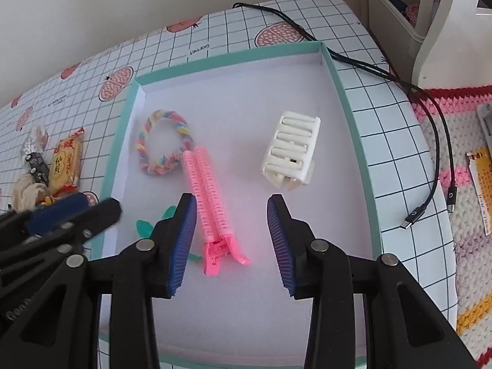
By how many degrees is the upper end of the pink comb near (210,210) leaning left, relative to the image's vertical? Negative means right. 15
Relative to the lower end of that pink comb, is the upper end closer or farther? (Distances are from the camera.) farther
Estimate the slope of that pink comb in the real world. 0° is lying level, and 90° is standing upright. 1 deg
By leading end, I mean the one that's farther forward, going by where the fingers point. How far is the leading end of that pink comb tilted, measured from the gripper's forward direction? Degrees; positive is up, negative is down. 39
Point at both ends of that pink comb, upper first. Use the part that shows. (194,147) and (228,271)
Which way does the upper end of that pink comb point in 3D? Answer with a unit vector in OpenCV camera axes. (-0.31, -0.87, 0.38)
